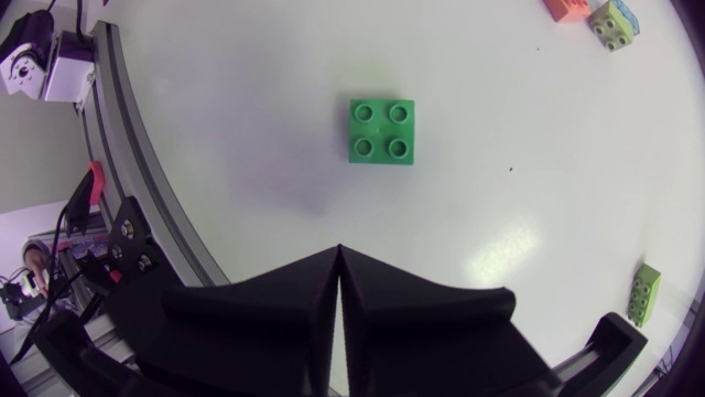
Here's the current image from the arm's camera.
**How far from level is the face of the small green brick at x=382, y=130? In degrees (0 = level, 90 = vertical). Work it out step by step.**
Normal (right, down, forward): [-0.15, 0.18, -0.97]
Up: [-0.16, 0.16, -0.97]
Result: 1°

